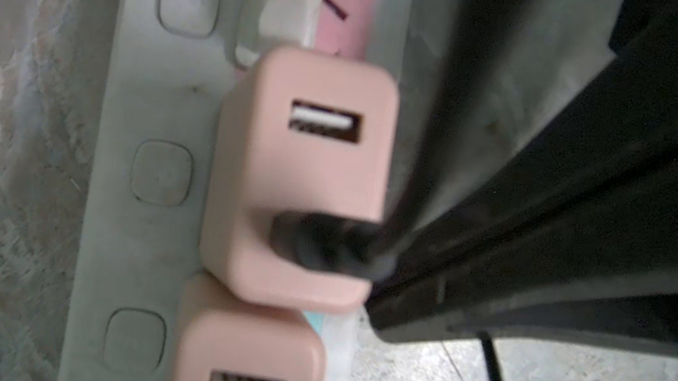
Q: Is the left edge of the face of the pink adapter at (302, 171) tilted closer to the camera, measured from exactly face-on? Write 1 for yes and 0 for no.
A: 1
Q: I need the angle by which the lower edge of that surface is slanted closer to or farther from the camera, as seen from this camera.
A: Closer to the camera by 3°.
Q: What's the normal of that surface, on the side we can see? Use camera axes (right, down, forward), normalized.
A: x=0.28, y=-0.01, z=-0.96
